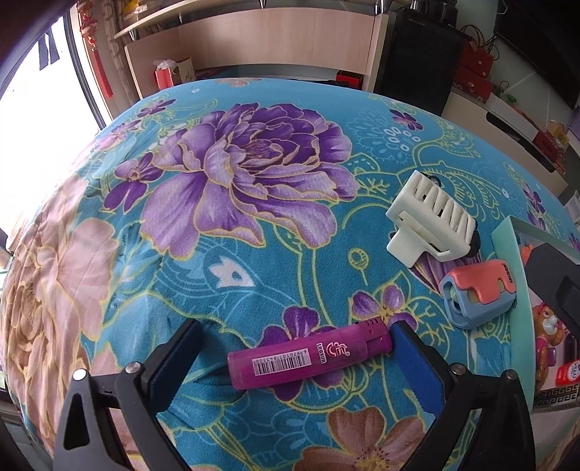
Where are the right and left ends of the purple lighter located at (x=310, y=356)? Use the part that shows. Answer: (x=388, y=329) and (x=229, y=375)
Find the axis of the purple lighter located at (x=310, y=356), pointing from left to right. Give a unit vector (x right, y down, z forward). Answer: [0.97, -0.21, 0.16]
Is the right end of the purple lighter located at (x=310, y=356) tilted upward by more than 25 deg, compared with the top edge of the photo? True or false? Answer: False.
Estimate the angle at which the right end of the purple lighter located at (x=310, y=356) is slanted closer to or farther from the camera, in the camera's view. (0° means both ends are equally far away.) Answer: Farther by 7 deg.
